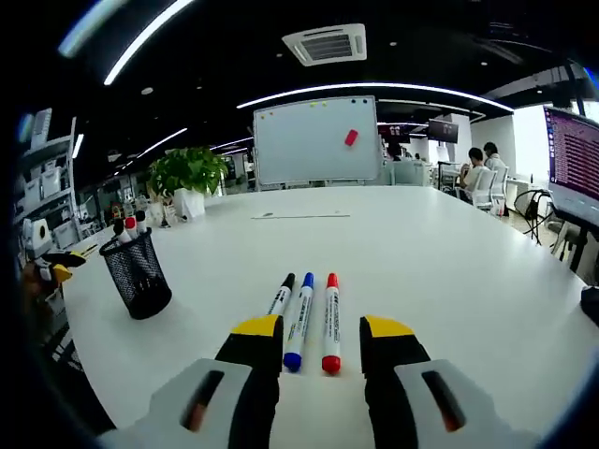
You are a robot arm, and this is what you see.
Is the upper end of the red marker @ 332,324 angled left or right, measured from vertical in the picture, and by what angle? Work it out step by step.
Ends: upper 332,273; lower 331,374
Result: 0 deg
